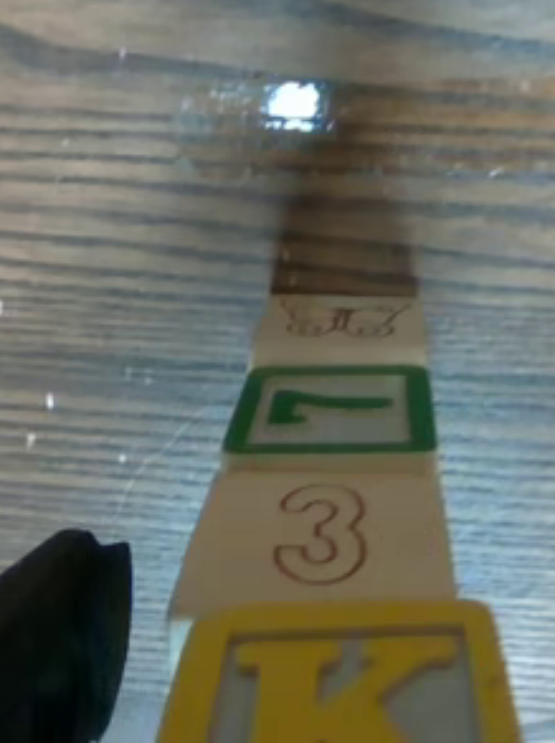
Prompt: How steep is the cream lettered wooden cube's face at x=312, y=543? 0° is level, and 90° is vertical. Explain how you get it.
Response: Normal (right, down, forward): (-0.03, -0.90, -0.43)
Up: (-0.11, 0.41, -0.91)
Result: 88 degrees

